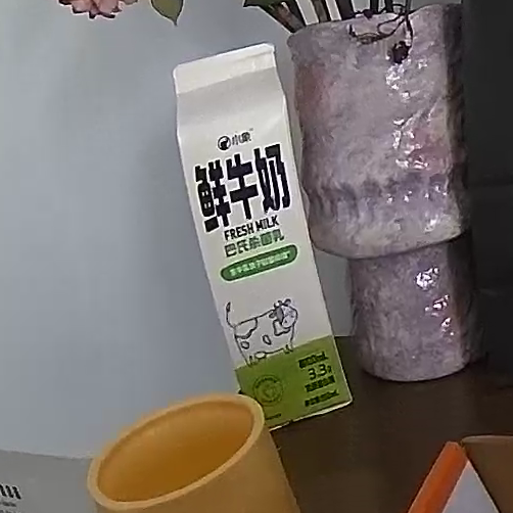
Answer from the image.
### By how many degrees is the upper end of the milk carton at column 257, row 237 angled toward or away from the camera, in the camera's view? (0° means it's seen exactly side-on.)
10° toward

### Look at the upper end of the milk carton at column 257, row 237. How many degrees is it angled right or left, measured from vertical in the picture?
10° left

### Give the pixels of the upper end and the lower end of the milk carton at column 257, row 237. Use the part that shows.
column 236, row 50 and column 299, row 422

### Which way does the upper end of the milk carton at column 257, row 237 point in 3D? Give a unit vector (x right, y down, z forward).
[-0.21, -0.96, -0.18]

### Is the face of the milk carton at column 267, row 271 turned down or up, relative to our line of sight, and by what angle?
12° down

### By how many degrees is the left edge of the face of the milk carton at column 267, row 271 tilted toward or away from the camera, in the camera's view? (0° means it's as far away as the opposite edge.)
4° toward

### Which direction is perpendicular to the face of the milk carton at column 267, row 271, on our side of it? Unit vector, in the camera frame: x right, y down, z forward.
[0.06, 0.19, -0.98]

